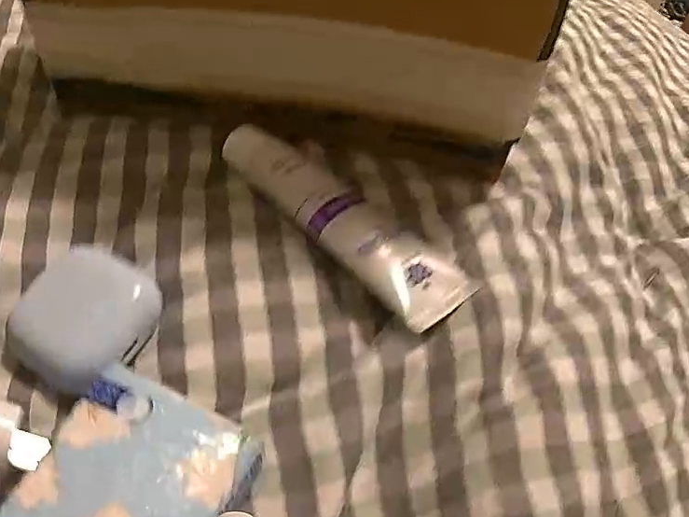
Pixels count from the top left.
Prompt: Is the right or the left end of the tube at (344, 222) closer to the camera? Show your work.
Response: Ends: left (229, 135); right (453, 316)
Axis, right to left (right, down, forward): (-0.69, -0.60, 0.41)
Result: right

